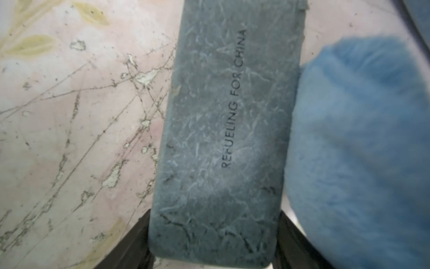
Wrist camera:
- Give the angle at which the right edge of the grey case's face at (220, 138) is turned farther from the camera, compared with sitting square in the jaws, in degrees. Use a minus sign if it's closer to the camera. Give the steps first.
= Normal (right, down, forward): x=0.10, y=-0.02, z=-0.99
Line between the fingertips: x=1.00, y=0.00, z=0.02
Result: 5
